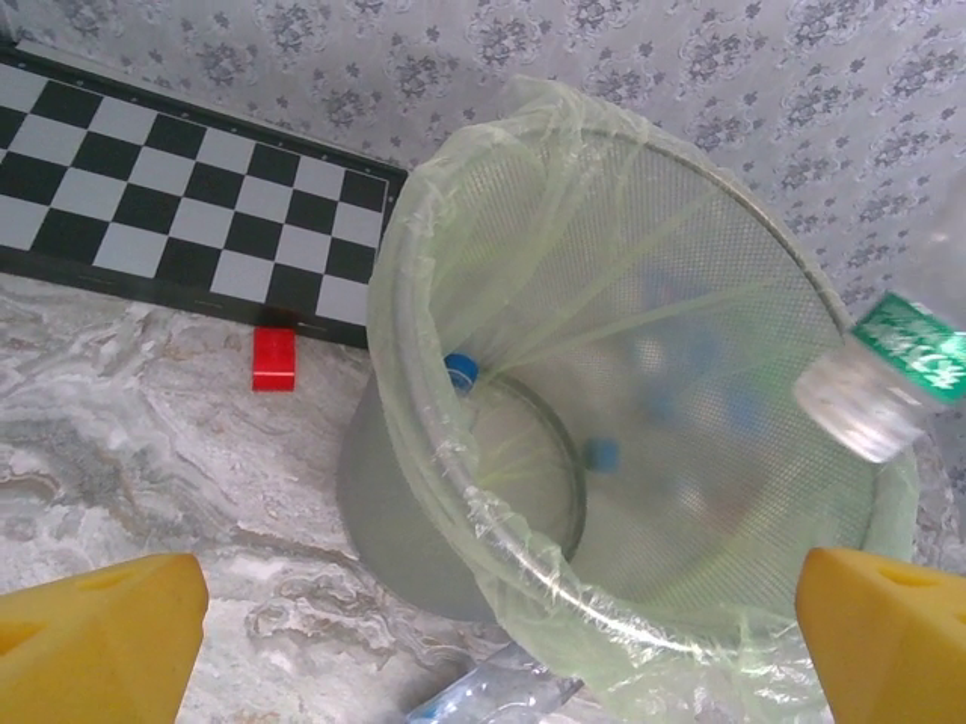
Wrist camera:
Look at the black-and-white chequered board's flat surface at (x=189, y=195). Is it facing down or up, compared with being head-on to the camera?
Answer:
up
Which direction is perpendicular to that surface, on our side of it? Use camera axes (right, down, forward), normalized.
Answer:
[0.37, -0.41, -0.83]
